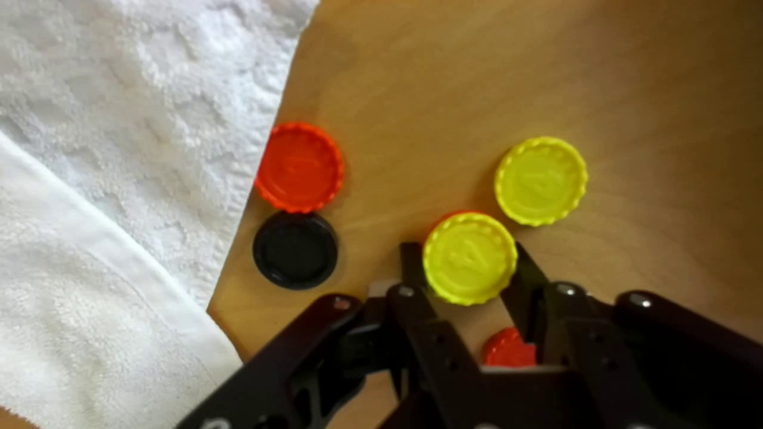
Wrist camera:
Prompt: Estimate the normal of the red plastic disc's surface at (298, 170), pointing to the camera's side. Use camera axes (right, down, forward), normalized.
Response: [0.00, 0.39, -0.92]

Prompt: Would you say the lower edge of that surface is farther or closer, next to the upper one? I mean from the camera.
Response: Farther.

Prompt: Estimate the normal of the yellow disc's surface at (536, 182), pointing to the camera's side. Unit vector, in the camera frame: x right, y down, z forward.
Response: [-0.02, 0.38, -0.92]

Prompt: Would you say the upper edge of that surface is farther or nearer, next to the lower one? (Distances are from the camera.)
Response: Nearer.

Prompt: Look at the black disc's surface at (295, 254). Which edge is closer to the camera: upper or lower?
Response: The upper edge.

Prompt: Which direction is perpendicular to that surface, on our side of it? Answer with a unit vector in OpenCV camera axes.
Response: [-0.04, 0.39, -0.92]

